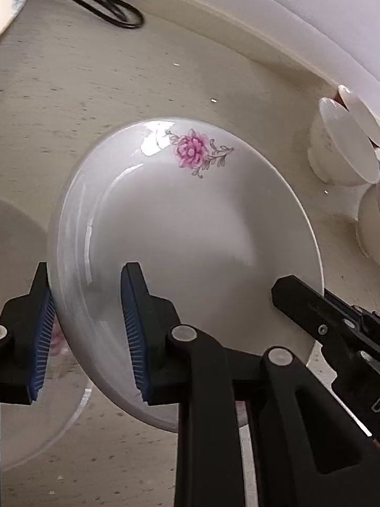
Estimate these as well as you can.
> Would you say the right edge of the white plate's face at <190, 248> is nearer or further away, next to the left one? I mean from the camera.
Further away.
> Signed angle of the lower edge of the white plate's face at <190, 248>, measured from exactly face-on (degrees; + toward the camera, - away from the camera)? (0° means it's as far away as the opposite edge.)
12
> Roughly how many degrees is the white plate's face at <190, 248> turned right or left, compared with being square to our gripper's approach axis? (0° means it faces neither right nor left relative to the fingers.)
13° right.
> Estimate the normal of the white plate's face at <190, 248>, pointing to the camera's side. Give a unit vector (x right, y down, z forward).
[0.48, -0.17, -0.86]
